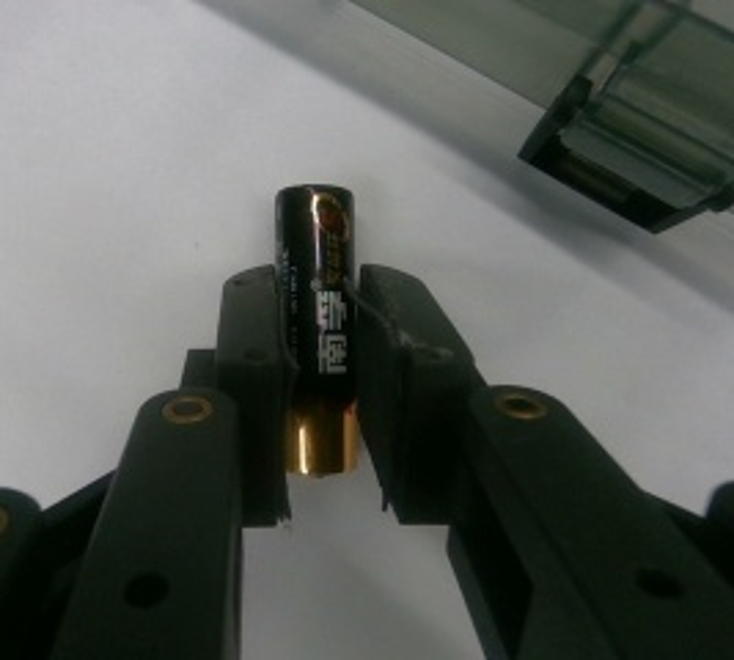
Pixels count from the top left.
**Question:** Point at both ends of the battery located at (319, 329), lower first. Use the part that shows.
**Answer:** (324, 474) and (314, 185)

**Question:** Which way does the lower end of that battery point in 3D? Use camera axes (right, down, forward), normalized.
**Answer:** (0.03, 1.00, 0.06)

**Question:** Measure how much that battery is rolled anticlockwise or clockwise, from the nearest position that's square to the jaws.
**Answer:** 3 degrees anticlockwise.

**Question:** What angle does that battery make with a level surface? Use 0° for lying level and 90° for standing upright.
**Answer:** 3 degrees.

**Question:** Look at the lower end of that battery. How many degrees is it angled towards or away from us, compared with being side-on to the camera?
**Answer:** 4 degrees away.

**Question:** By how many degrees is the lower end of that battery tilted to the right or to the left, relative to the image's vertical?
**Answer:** 2 degrees right.

